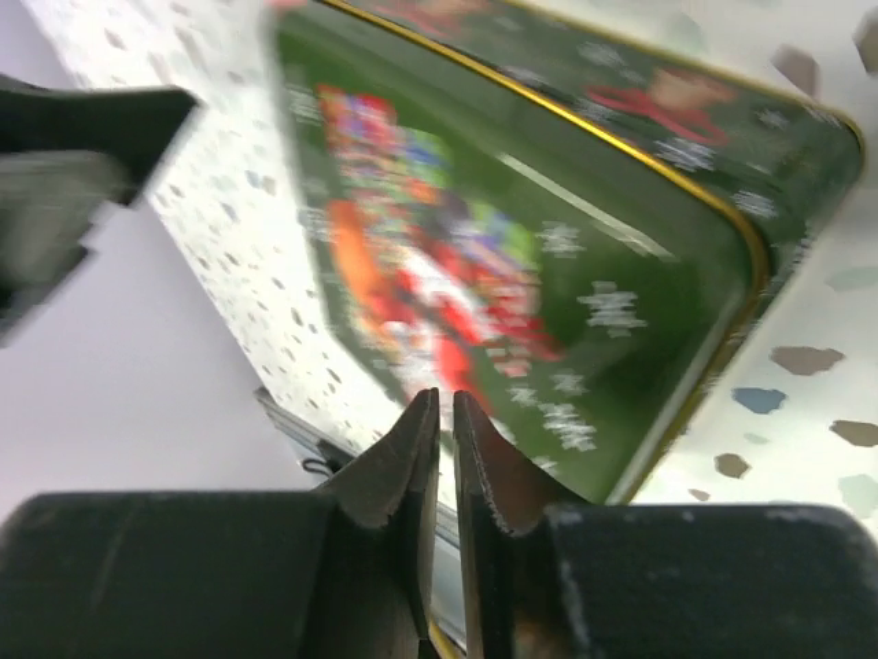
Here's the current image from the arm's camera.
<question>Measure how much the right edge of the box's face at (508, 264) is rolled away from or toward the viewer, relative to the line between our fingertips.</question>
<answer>47 degrees toward the viewer</answer>
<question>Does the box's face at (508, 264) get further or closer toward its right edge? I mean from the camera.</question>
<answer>Closer</answer>
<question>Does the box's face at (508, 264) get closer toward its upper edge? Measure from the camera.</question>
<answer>Yes</answer>
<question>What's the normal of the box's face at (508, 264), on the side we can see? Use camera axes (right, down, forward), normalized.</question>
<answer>(-0.74, 0.50, -0.45)</answer>
